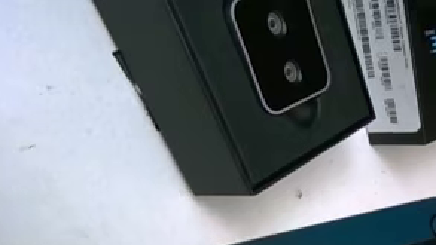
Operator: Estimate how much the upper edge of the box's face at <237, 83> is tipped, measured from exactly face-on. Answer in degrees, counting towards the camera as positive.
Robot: -5
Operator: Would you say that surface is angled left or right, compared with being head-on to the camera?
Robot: Right
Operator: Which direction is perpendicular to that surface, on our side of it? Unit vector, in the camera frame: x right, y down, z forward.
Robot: x=0.57, y=-0.04, z=-0.82
